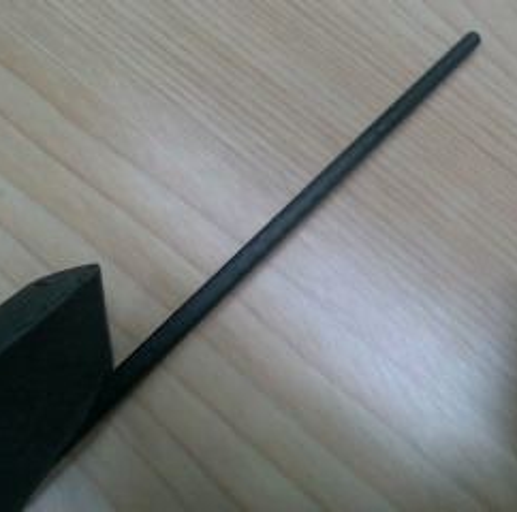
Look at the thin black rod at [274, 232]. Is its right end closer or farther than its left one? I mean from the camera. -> farther
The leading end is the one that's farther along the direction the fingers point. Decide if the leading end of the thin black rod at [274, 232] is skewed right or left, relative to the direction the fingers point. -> right
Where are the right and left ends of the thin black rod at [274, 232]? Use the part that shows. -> [477, 35] and [72, 428]
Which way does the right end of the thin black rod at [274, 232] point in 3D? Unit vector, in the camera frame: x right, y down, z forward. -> x=0.70, y=-0.69, z=0.20
